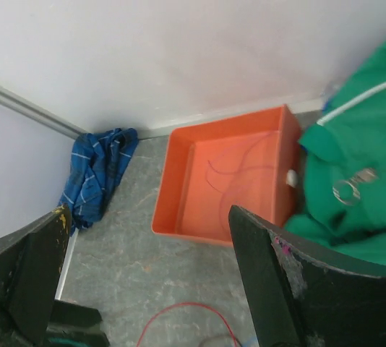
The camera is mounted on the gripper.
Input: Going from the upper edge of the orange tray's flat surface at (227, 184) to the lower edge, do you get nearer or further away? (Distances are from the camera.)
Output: Nearer
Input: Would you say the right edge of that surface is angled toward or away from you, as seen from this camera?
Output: Toward
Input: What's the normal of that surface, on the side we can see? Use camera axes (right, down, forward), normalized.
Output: x=-0.57, y=-0.32, z=-0.76
